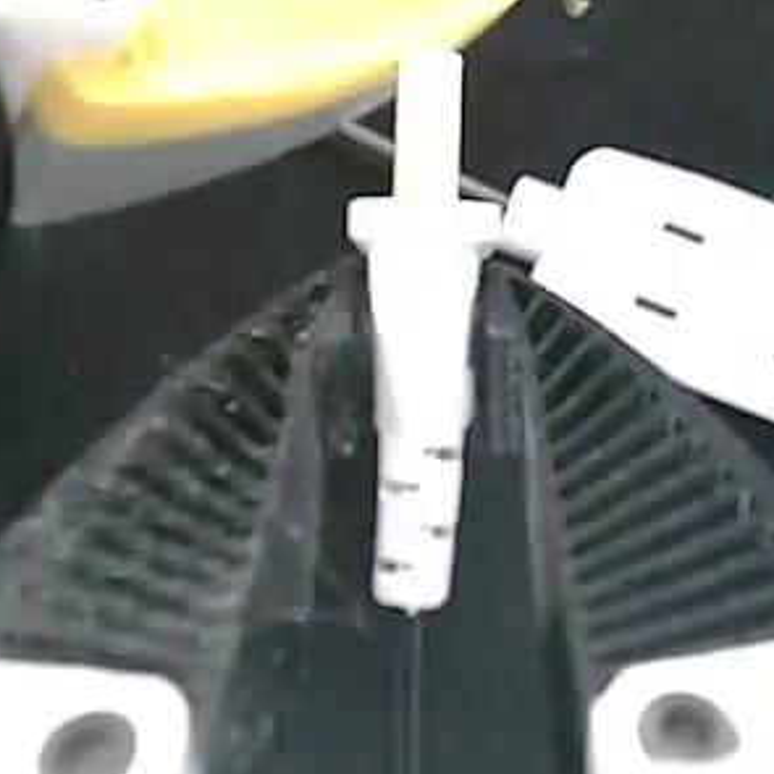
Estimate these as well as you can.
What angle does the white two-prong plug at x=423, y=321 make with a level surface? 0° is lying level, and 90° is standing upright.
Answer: 1 degree
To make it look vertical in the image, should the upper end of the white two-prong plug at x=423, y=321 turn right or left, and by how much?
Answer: turn it left by 1 degree
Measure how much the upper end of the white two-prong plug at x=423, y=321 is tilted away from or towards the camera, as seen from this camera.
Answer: towards by 4 degrees
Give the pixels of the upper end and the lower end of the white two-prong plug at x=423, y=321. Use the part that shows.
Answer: x=426, y=50 and x=419, y=612
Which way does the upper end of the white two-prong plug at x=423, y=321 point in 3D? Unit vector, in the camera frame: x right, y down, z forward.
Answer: [0.01, -0.99, -0.12]
